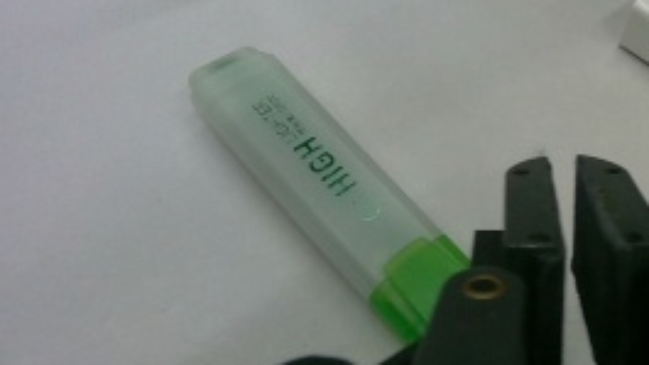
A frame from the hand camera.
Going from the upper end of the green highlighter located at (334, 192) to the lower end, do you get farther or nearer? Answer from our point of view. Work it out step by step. Ends: lower (445, 312); upper (212, 59)
Axis, upper to lower (right, down, forward): x=0.57, y=0.66, z=-0.48
Result: Nearer.
